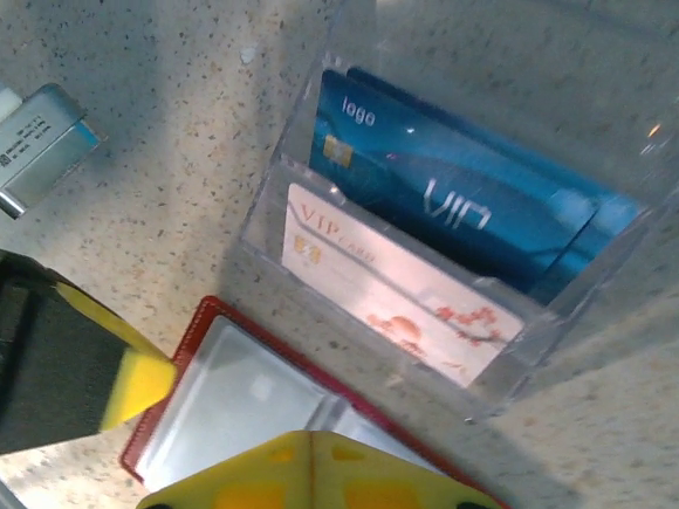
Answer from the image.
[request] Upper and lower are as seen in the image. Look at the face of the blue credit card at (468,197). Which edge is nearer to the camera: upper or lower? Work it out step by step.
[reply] Normal (right, down, forward): (-0.50, 0.43, -0.75)
Result: Upper
